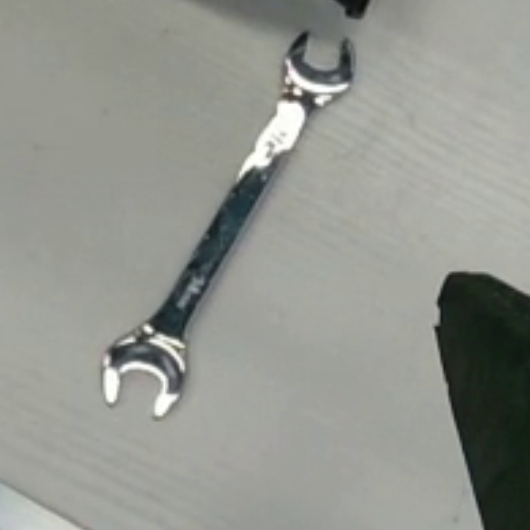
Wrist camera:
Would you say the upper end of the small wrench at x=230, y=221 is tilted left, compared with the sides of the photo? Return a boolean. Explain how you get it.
Ends: upper x=336, y=33; lower x=122, y=411
Result: False
